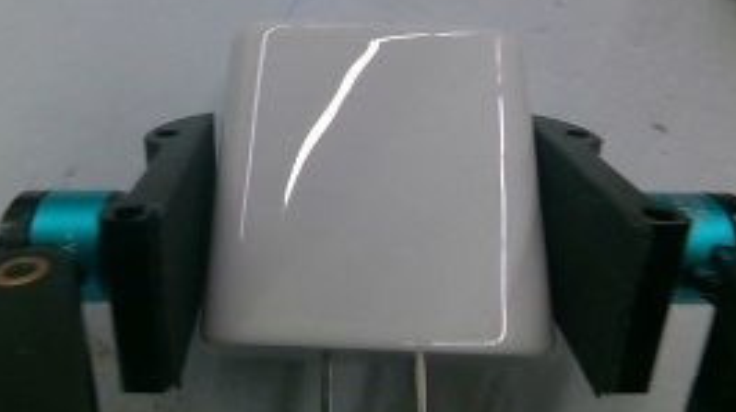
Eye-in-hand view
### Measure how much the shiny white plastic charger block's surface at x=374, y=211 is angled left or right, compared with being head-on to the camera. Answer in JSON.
{"direction": "right", "degrees": 4}

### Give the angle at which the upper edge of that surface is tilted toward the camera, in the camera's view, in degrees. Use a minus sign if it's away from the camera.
-16

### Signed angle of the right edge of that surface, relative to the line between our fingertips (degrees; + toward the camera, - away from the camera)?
2

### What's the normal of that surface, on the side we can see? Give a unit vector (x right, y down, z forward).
(0.05, -0.28, -0.96)

